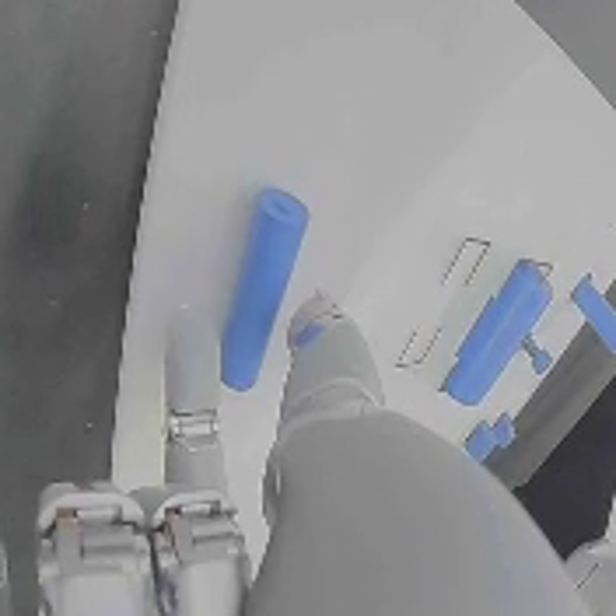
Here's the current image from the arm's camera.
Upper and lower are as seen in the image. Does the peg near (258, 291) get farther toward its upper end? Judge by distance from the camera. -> No
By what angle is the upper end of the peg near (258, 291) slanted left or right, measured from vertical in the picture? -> Right by 17 deg
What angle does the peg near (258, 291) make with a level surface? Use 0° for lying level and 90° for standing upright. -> 3 deg
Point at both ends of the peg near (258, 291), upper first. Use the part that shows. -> (288, 194) and (229, 389)
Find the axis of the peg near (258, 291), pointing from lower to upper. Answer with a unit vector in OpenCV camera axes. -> x=0.35, y=-0.74, z=-0.58
